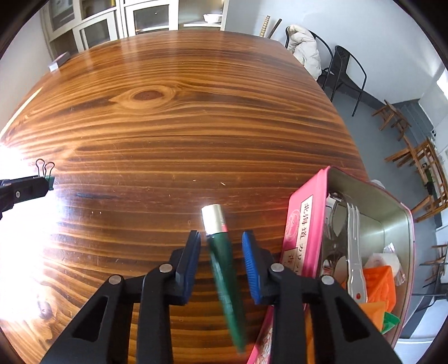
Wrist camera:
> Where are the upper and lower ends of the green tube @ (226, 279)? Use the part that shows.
(210, 204) and (244, 351)
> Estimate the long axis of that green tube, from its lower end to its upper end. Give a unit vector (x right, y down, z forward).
x=-0.22, y=-0.87, z=0.43
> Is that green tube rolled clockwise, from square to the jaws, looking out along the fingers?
no
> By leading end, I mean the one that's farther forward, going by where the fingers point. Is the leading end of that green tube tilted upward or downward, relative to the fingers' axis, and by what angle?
52° up
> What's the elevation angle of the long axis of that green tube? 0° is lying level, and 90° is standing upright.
2°
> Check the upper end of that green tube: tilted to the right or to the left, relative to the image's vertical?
left
